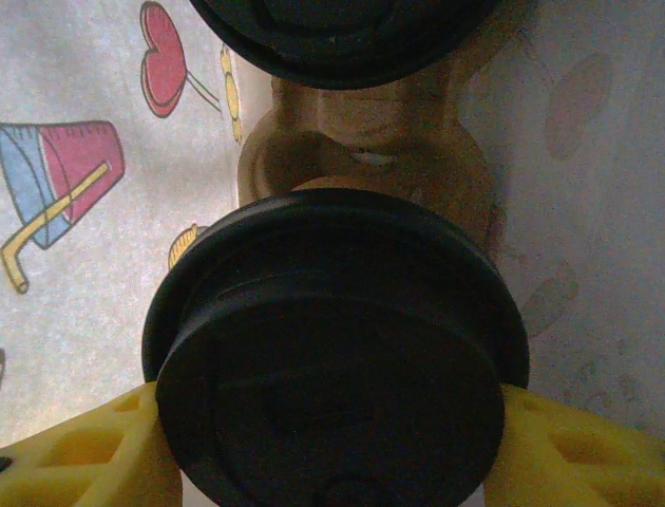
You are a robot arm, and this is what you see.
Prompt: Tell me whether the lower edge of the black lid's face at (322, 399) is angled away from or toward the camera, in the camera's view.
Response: Away from the camera

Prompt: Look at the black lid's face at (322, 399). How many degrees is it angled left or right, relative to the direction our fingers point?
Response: 2° left

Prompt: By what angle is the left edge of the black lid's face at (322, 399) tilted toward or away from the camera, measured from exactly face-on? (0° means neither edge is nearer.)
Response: 4° away from the camera

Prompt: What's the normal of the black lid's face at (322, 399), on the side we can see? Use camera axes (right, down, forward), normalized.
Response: (-0.03, 0.39, -0.92)

